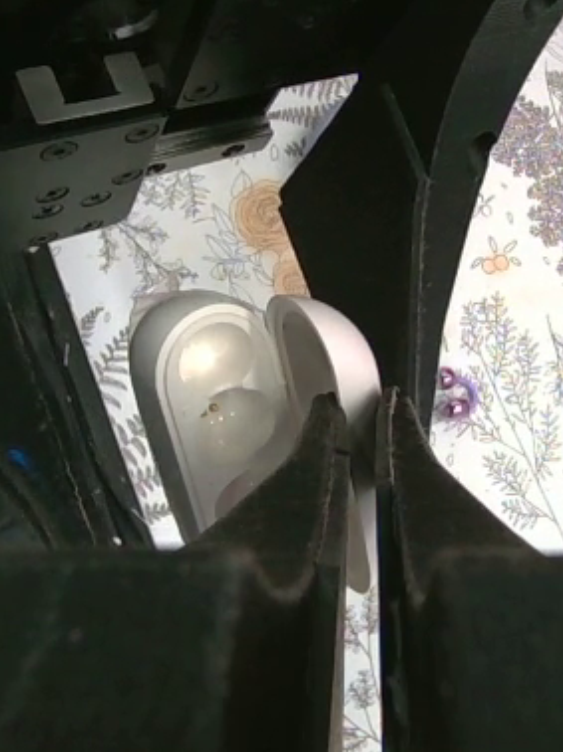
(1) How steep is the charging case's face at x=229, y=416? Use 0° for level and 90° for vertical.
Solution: 24°.
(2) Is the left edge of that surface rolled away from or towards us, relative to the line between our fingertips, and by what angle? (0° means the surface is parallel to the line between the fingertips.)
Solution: 31° towards us.
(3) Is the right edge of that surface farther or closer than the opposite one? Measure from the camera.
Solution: Farther.
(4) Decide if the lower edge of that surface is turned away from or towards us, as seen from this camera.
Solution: Away from us.
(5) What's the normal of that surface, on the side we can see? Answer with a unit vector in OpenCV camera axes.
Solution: (0.40, 0.21, -0.89)
